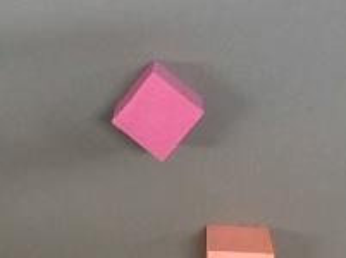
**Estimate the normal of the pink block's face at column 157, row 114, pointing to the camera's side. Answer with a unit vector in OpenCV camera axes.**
(-0.04, 0.27, -0.96)

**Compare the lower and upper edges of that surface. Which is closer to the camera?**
the upper edge

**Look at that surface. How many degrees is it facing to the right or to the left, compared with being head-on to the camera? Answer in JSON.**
{"direction": "left", "degrees": 4}

